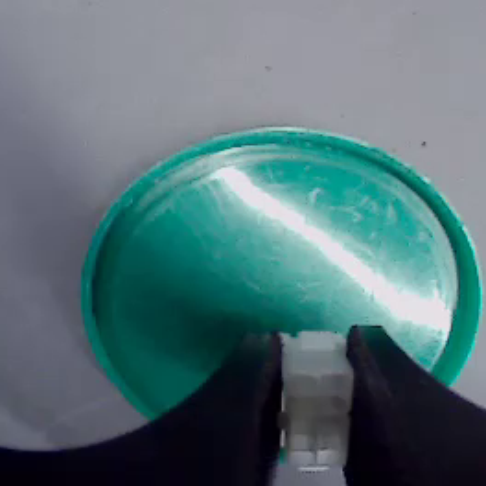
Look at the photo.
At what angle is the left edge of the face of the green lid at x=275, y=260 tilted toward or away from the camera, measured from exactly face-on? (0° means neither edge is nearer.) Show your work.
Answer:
Normal (right, down, forward): (0.03, 0.15, -0.99)
Result: 5° toward
